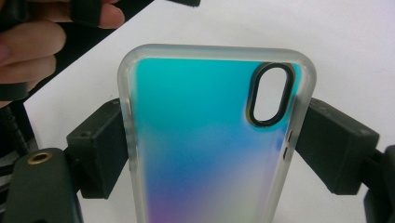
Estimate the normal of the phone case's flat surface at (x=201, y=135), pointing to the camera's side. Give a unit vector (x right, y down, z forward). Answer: x=0.00, y=0.42, z=-0.91
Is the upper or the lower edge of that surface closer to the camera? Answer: the upper edge
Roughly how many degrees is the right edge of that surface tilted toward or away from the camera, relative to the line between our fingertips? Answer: 0 deg
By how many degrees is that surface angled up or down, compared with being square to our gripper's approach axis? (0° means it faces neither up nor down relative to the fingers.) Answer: 7 deg down
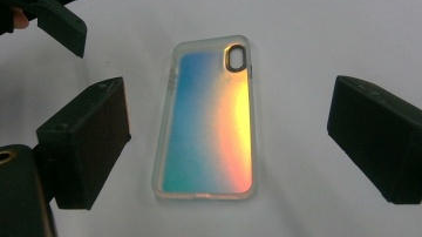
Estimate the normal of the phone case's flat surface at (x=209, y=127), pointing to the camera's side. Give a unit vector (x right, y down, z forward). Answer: x=-0.19, y=-0.48, z=-0.86
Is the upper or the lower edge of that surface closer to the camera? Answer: the lower edge
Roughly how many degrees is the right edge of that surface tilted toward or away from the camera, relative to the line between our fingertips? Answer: 12 deg toward the camera
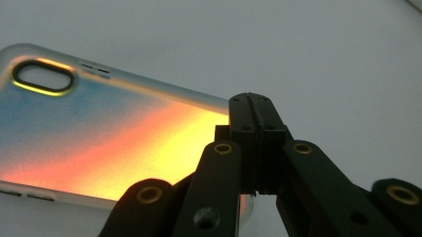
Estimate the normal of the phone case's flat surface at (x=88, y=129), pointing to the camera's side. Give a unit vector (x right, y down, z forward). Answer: x=0.23, y=-0.44, z=-0.87
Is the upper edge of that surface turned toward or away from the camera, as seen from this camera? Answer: away from the camera
